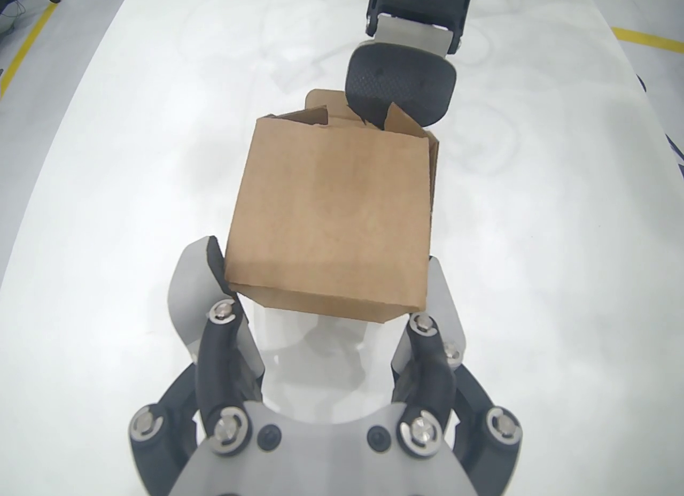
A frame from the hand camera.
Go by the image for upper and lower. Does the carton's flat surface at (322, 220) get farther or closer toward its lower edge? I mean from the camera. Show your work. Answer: Normal (right, down, forward): x=0.03, y=-0.36, z=-0.93
Result: closer
